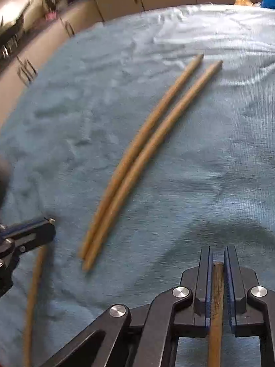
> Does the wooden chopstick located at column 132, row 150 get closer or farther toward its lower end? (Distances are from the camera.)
closer
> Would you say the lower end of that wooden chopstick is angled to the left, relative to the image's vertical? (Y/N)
Y
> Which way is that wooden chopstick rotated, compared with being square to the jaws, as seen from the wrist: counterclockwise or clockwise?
clockwise
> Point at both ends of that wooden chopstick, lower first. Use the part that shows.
column 81, row 258 and column 203, row 54
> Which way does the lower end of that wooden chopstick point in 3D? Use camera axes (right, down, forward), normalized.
[-0.46, 0.87, -0.18]
